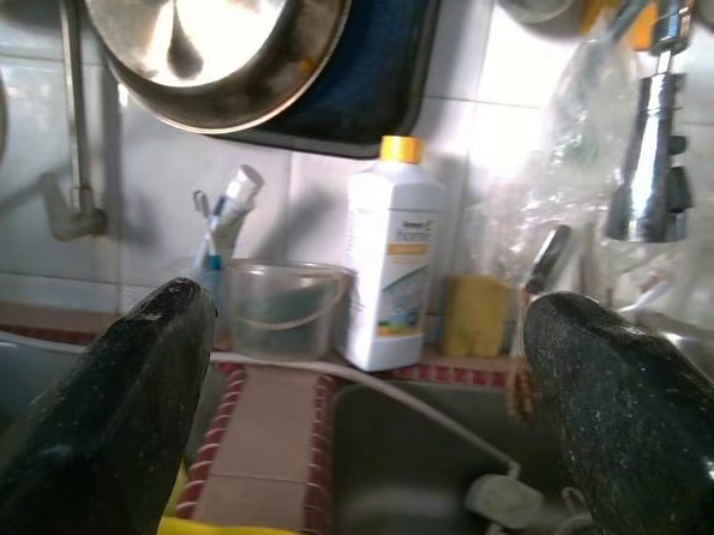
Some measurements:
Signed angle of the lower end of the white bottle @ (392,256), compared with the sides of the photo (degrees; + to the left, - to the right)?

4

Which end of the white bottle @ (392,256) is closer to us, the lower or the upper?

The upper end.

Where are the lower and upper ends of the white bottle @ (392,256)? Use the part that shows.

(383,372) and (400,137)

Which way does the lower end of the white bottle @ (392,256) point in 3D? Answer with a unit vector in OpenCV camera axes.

(-0.06, 0.98, 0.18)

